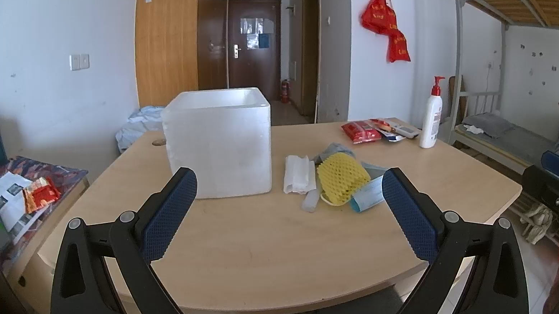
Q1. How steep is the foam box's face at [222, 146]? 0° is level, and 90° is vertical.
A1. 88 degrees

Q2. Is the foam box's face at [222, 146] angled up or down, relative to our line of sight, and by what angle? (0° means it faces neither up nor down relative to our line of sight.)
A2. 22 degrees down

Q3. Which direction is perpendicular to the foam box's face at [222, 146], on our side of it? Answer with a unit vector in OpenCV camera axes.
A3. x=0.16, y=0.41, z=-0.90

